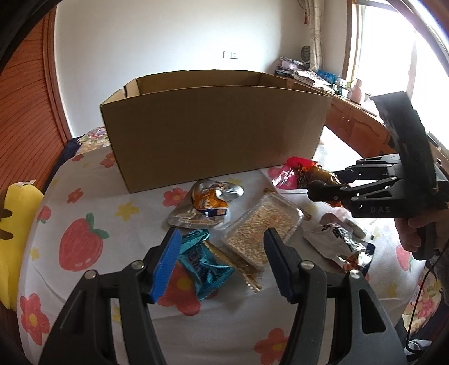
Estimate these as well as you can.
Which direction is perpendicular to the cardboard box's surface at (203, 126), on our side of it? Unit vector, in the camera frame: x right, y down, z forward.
x=0.32, y=0.68, z=-0.66
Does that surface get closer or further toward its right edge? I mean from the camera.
further
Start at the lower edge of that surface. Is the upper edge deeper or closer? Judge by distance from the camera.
closer
